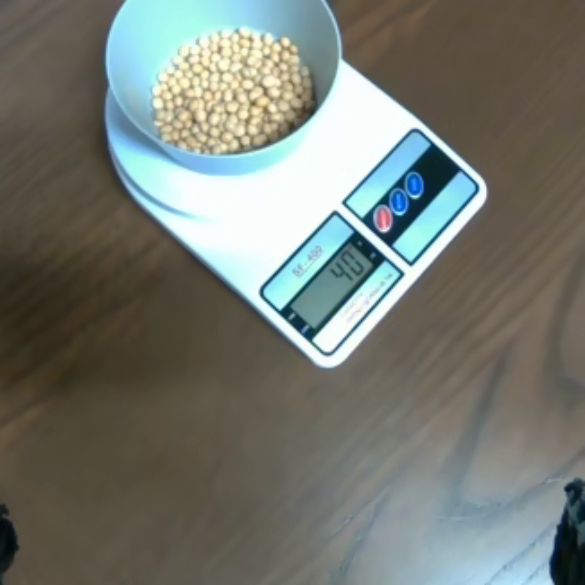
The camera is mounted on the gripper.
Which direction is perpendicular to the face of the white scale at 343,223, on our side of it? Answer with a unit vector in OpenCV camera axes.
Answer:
(0.09, -0.20, -0.98)
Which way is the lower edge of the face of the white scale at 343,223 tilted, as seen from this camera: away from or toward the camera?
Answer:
Toward
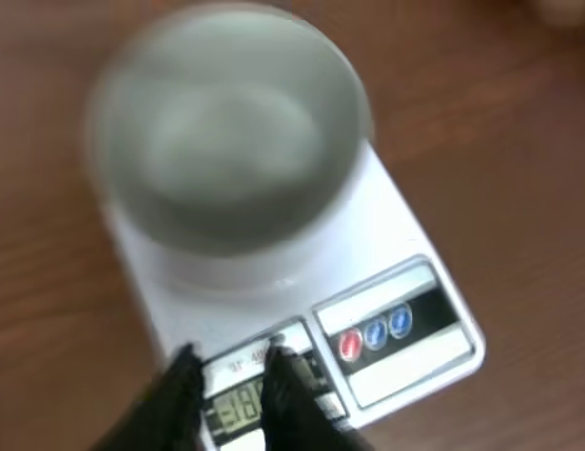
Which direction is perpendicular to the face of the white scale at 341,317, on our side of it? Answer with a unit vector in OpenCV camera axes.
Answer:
(0.09, -0.17, -0.98)
